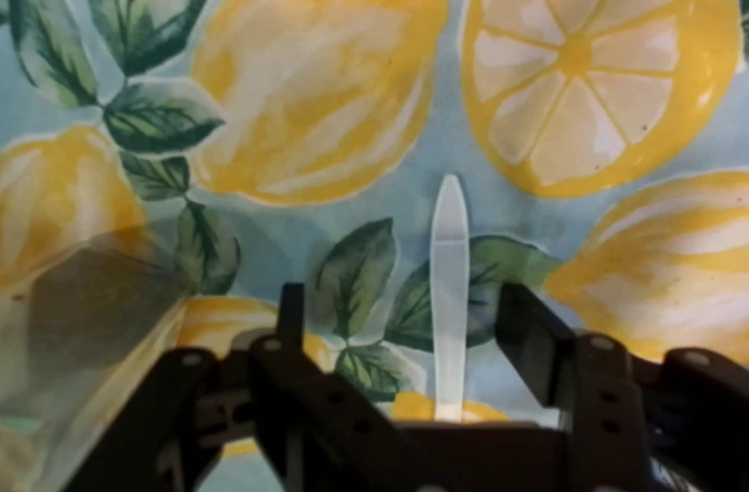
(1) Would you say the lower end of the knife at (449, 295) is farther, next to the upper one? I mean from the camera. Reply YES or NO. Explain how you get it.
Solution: Ends: lower (448, 421); upper (450, 174)
Axis, upper to lower (right, down, forward): (0.04, 0.96, 0.29)
Result: YES
